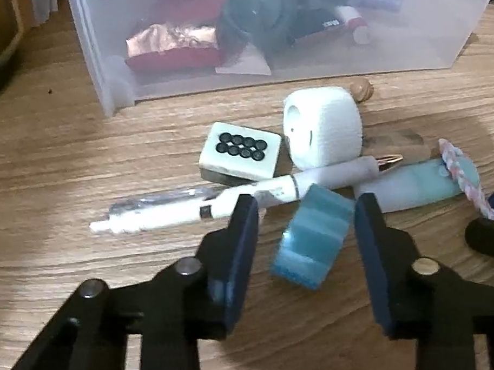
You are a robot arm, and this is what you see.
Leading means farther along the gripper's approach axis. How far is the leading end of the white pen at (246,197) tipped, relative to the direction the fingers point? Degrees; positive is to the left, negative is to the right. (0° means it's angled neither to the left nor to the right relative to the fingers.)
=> -73
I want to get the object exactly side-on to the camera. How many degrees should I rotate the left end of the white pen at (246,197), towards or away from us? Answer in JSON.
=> {"turn": "away", "degrees": 2}
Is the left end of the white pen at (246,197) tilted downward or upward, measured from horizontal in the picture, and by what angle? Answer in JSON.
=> {"direction": "down", "degrees": 13}
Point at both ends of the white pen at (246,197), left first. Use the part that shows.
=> (90,227) and (402,156)
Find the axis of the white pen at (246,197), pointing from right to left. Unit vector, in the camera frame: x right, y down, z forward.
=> x=-0.97, y=0.23, z=-0.04
